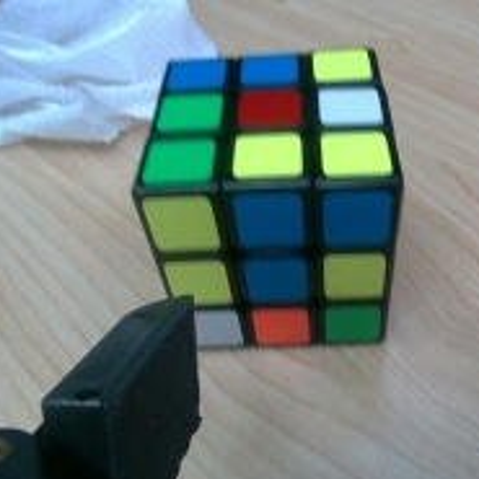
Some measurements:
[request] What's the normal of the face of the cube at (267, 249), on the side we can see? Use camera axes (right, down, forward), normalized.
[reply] (-0.09, 0.68, -0.73)
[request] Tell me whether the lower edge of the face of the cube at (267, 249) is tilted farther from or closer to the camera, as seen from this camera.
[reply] Farther from the camera.
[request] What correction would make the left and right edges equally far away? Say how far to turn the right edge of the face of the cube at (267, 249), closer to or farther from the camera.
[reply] Turn it 4° farther from the camera.
